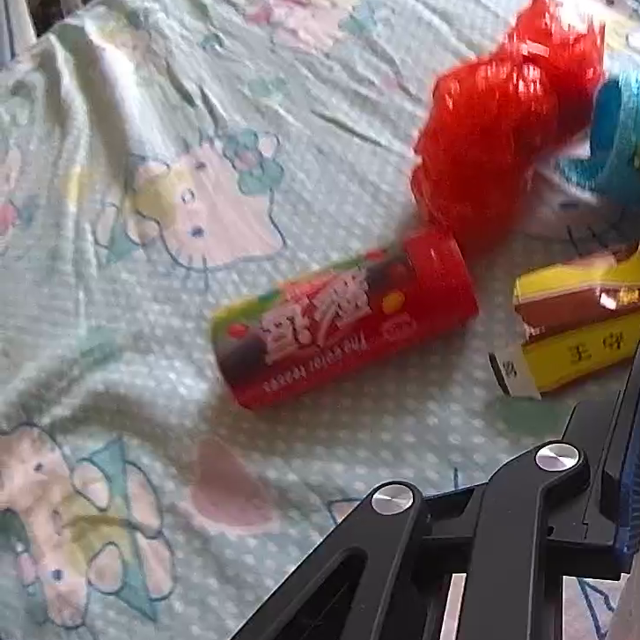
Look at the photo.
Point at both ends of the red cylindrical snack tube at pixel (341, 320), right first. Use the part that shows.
(467, 269) and (220, 372)
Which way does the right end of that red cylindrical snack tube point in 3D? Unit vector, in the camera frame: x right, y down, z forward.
x=0.92, y=-0.36, z=-0.14
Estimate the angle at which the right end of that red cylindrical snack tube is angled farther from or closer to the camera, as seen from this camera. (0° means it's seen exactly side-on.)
6° closer
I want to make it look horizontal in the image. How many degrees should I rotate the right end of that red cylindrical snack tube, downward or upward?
turn it 22° down
